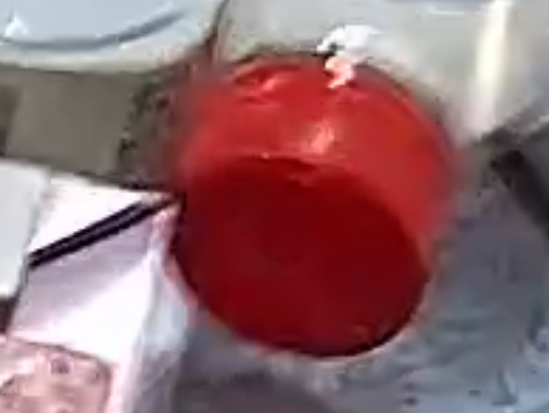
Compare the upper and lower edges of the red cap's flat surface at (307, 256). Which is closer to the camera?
upper

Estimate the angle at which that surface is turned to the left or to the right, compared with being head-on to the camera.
left by 5°

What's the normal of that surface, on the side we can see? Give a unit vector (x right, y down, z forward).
x=-0.07, y=0.62, z=-0.78

